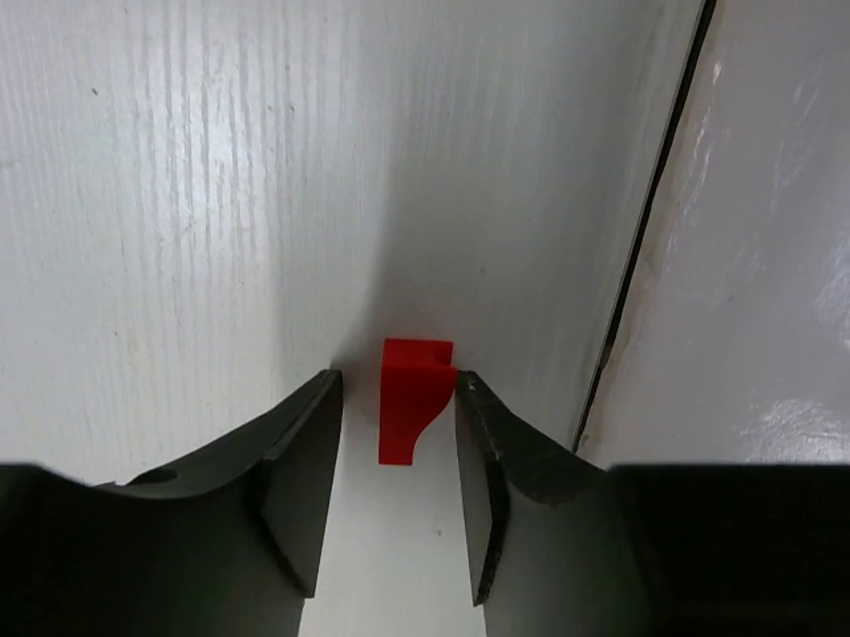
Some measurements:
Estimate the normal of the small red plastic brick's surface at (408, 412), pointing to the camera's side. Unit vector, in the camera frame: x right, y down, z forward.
(0.05, 0.40, -0.92)
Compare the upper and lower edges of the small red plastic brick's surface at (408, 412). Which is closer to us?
The upper edge
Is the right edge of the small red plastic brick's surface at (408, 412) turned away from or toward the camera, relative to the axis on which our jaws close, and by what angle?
Away from the camera by 3 degrees
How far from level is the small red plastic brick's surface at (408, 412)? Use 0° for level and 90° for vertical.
4 degrees
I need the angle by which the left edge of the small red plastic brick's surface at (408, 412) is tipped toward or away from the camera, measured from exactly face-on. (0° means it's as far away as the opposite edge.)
Toward the camera by 2 degrees
